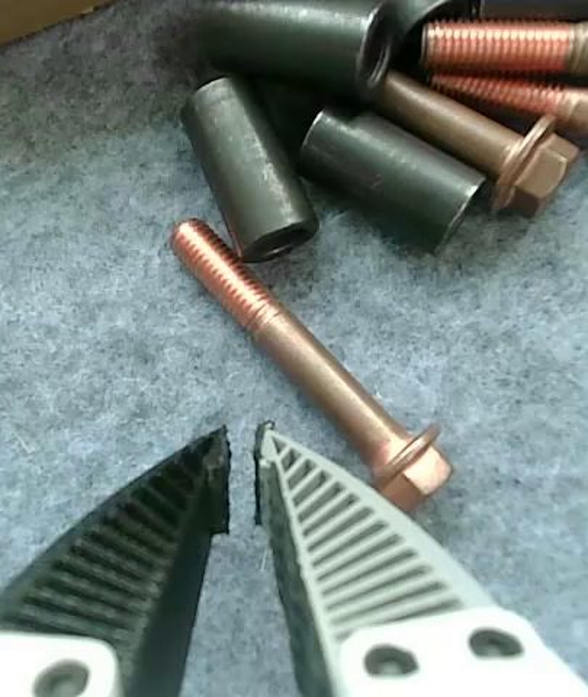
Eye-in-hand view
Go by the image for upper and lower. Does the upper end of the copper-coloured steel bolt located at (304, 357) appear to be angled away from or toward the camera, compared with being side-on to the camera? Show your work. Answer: Ends: upper (178, 225); lower (434, 492)
Axis, lower to upper (right, down, forward): x=-0.67, y=-0.70, z=0.24
Result: away from the camera
